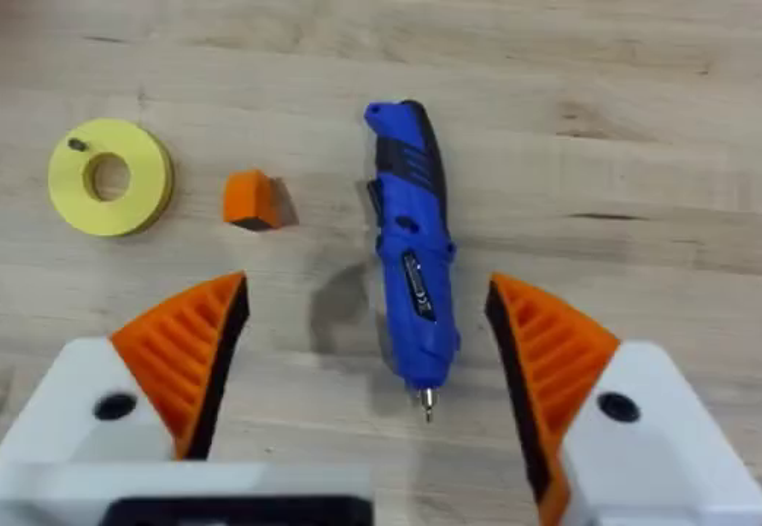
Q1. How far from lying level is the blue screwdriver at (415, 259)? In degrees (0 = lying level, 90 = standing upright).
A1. 2°

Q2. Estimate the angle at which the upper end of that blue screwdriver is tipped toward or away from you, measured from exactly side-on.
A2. away from me by 3°

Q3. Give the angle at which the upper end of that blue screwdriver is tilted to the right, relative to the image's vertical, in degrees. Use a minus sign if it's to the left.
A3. -4

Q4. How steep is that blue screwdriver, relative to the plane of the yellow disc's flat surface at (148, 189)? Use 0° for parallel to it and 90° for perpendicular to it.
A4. 2°

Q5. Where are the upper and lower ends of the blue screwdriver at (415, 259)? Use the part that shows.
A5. (403, 99) and (428, 421)

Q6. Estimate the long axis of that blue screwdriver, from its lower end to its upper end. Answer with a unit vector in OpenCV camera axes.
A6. [-0.07, -1.00, 0.04]

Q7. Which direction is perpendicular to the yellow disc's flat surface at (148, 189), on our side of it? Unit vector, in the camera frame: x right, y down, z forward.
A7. [0.02, -0.01, -1.00]

